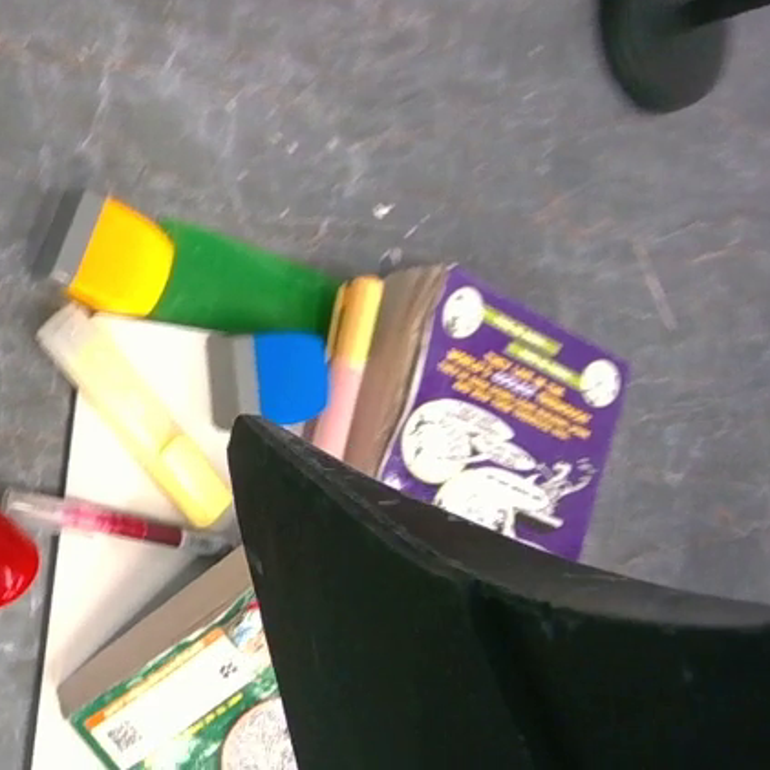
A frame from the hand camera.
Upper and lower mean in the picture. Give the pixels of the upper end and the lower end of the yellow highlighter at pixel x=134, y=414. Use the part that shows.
x=53, y=316 and x=220, y=517
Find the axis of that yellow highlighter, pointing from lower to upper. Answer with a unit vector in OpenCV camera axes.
(-0.51, -0.74, -0.44)
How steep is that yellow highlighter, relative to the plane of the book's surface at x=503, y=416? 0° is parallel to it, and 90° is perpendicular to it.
1 deg
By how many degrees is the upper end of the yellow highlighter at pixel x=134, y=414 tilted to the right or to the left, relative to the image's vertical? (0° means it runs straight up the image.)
To the left by 40 deg
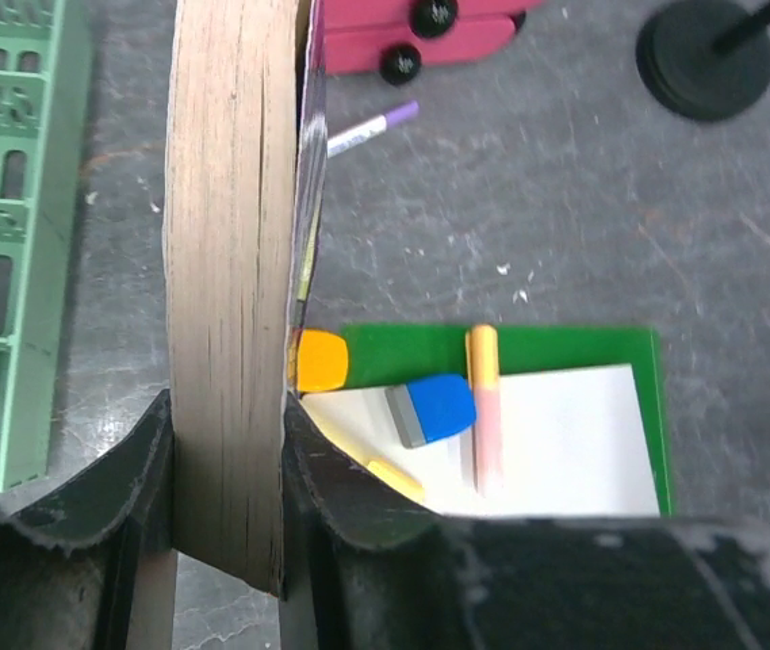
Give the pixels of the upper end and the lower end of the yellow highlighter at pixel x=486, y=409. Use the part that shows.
x=483, y=325 and x=489, y=496
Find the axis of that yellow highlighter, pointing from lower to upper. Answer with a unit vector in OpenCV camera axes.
(-0.01, -0.99, 0.15)
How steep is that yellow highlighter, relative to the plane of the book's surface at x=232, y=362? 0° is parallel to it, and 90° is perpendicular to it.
18 deg
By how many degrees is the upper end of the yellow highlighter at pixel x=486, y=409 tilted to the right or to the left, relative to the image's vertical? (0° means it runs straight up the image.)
To the left by 2 deg
